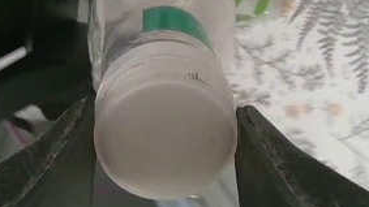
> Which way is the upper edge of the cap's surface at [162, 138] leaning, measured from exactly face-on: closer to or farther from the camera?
closer
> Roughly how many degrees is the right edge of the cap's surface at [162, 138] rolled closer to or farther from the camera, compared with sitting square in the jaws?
farther by 1 degree
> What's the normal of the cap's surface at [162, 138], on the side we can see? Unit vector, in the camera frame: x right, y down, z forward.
[0.03, 0.57, -0.82]
